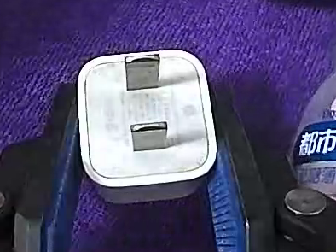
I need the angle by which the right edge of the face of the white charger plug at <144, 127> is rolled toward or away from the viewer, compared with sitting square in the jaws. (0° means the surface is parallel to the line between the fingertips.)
Toward by 1 deg.
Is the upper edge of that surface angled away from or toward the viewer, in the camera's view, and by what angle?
Away by 15 deg.
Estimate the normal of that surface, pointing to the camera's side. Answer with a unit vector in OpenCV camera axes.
(0.02, -0.27, -0.96)
